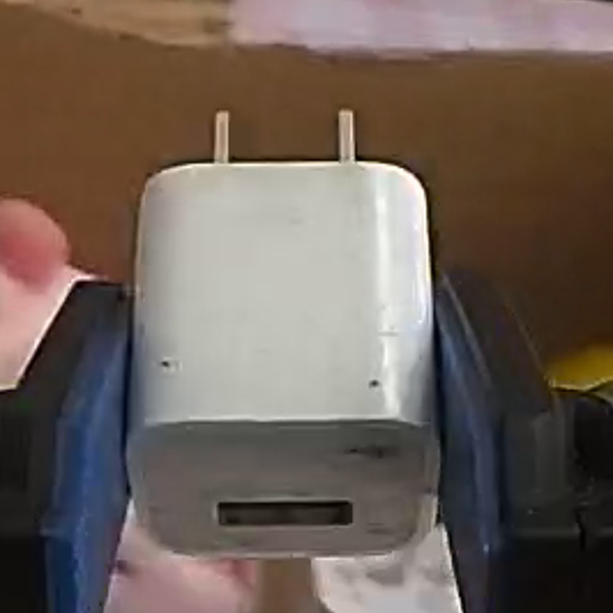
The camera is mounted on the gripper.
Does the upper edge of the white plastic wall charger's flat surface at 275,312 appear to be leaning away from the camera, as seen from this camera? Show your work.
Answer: Normal (right, down, forward): (-0.09, -0.59, -0.81)
Result: Yep
